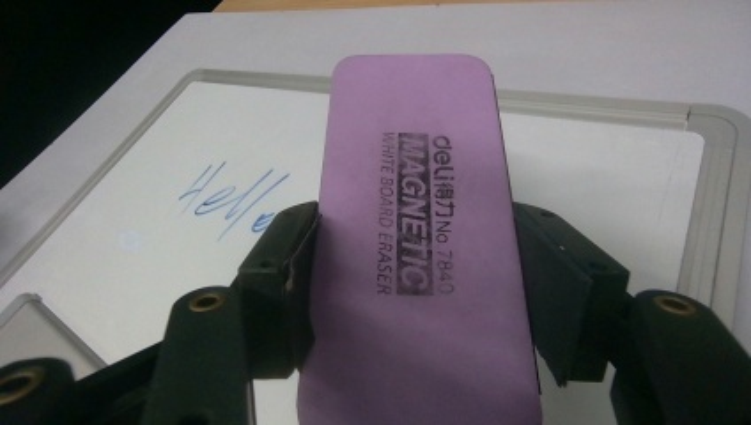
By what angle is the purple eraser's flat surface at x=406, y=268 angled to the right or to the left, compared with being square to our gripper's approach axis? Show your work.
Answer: Normal (right, down, forward): x=-0.12, y=-0.37, z=-0.92
Fingers: x=-0.01, y=-0.29, z=0.96
Result: left by 9°
